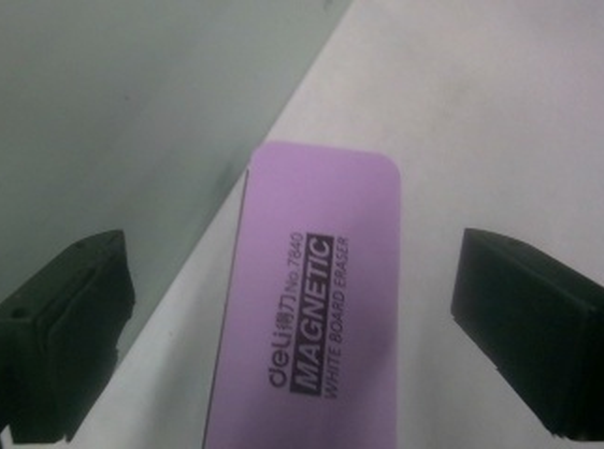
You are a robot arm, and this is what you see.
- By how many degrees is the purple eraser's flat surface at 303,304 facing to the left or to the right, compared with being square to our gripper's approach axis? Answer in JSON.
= {"direction": "none", "degrees": 0}
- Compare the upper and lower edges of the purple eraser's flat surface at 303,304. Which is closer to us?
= The lower edge
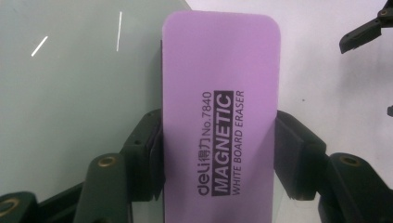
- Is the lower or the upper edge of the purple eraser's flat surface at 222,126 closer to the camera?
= The upper edge
